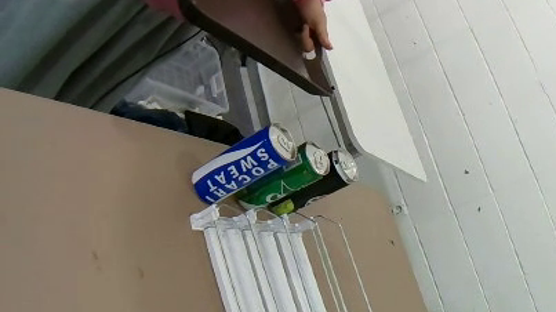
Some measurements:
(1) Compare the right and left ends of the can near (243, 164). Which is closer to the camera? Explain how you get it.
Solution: Ends: right (293, 138); left (195, 191)
Axis, left to right (right, down, forward): x=0.81, y=-0.41, z=-0.42
Result: right
